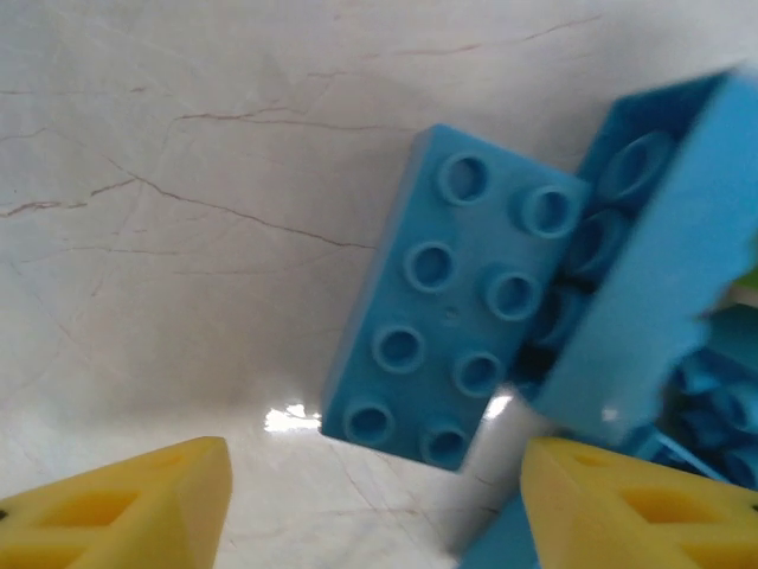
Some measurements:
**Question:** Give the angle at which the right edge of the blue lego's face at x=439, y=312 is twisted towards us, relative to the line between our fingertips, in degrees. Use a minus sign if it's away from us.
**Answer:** -2

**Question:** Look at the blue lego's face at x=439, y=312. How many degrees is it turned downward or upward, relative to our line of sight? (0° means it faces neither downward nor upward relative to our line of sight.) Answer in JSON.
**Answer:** {"direction": "down", "degrees": 16}

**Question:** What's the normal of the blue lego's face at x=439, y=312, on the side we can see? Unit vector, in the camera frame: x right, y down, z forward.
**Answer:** (0.05, 0.21, -0.98)

